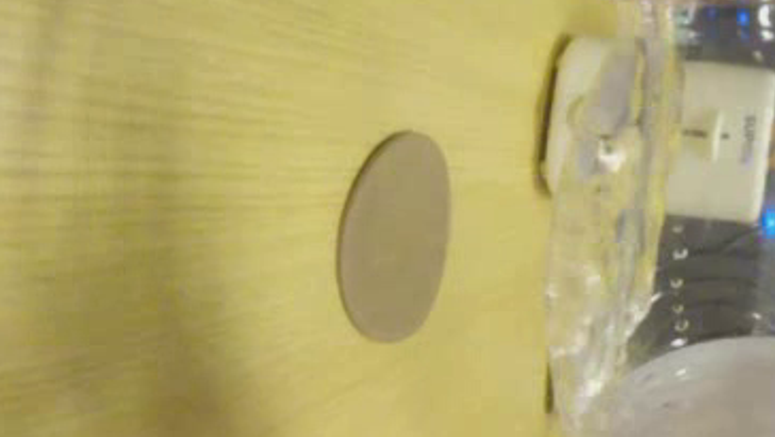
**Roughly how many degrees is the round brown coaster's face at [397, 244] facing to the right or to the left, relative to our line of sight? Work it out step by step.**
Normal (right, down, forward): [0.83, 0.11, -0.54]
Result: To the right by 58 degrees

